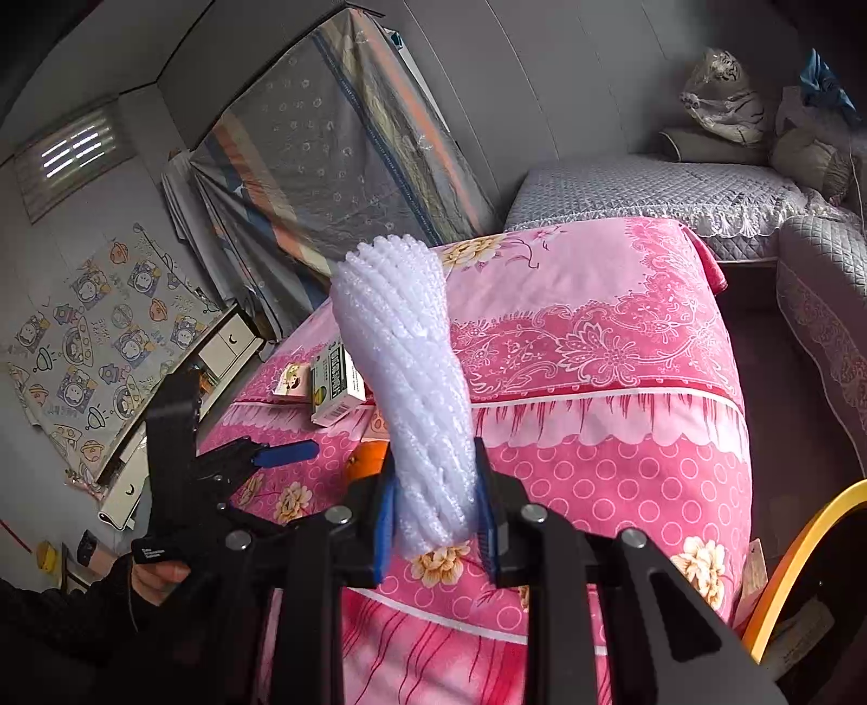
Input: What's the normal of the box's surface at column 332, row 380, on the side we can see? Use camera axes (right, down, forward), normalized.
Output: [-0.59, -0.43, -0.69]
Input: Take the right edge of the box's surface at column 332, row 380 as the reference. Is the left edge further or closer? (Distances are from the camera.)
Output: Further.
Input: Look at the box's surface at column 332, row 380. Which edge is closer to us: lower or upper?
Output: Lower.
